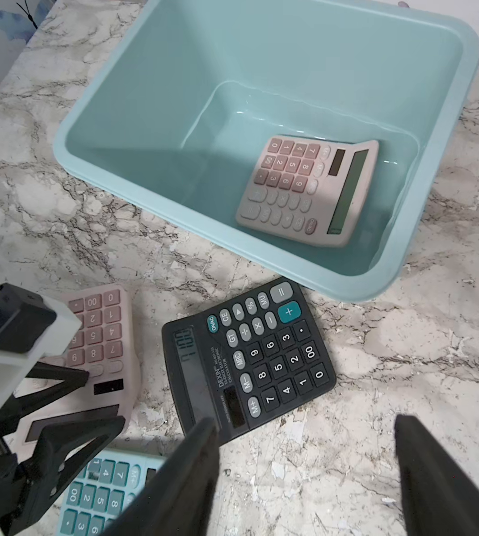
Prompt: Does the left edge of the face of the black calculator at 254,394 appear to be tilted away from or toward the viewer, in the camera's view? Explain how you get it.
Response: Normal (right, down, forward): [-0.25, -0.34, -0.91]
Result: Away from the viewer.

